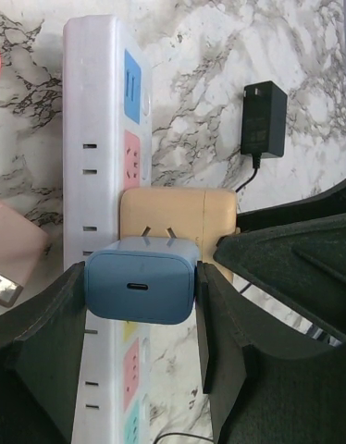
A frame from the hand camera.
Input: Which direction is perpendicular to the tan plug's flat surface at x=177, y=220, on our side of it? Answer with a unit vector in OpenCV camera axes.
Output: (-0.13, 0.03, -0.99)
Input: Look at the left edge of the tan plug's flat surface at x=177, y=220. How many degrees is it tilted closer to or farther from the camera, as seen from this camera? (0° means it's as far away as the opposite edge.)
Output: Farther from the camera by 7°
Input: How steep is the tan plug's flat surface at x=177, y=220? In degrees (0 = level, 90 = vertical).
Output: 57°
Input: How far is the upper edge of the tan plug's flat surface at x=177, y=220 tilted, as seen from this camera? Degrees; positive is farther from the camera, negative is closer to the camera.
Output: -2
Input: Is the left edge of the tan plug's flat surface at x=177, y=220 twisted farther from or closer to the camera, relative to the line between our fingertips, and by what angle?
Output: Farther from the camera by 9°
